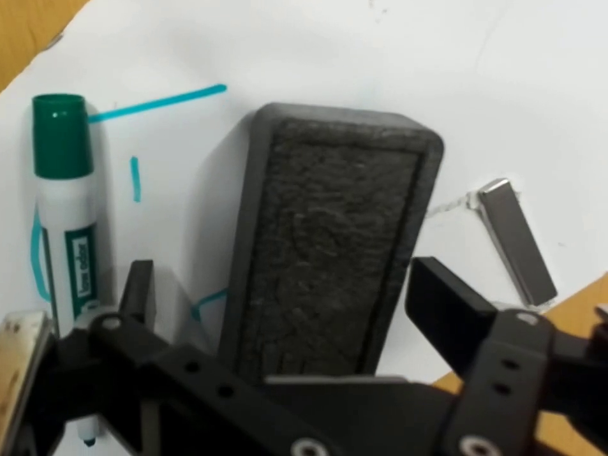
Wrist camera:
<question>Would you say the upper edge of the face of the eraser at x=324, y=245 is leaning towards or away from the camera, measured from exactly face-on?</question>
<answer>Towards</answer>
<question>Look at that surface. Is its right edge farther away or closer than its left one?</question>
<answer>Farther away</answer>
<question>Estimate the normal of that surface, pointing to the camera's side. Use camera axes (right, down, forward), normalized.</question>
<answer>[0.21, 0.36, -0.91]</answer>
